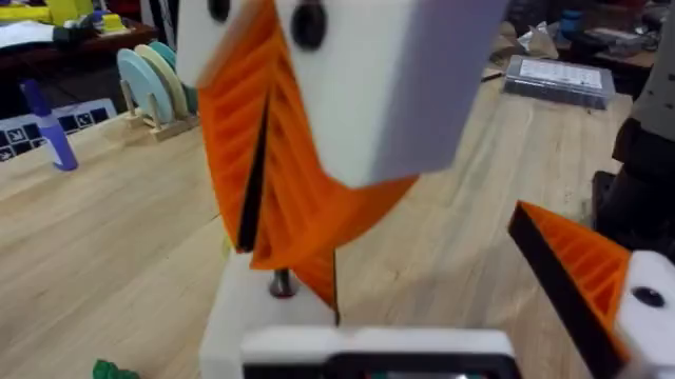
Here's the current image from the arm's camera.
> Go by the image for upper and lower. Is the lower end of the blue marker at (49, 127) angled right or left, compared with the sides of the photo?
Right
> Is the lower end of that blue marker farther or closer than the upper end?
Farther
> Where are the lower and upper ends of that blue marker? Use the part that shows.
(70, 170) and (27, 80)
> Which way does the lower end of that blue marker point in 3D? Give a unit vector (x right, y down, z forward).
x=0.05, y=0.85, z=0.53
